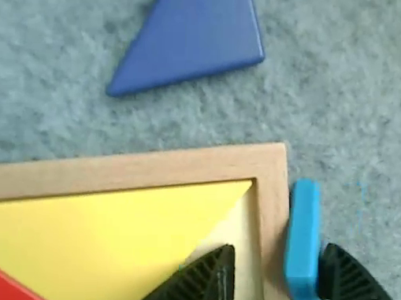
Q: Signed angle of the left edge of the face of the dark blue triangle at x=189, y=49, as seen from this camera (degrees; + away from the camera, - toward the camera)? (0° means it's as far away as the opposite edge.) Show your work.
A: Normal (right, down, forward): (-0.06, 0.08, -0.99)
Result: 5
